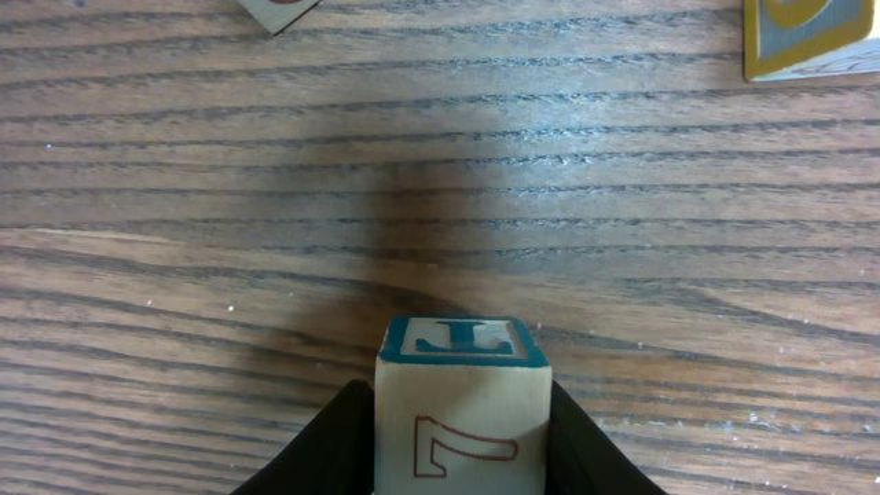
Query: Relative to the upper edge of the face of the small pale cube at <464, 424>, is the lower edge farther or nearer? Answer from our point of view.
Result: farther
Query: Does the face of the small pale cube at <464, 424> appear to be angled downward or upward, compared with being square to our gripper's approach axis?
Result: up
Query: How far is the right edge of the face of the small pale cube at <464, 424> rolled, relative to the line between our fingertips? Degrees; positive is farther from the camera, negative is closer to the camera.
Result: -1
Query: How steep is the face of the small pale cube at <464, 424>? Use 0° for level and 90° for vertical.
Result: 2°
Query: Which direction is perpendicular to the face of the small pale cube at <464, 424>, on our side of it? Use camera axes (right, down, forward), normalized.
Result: x=-0.01, y=0.08, z=-1.00
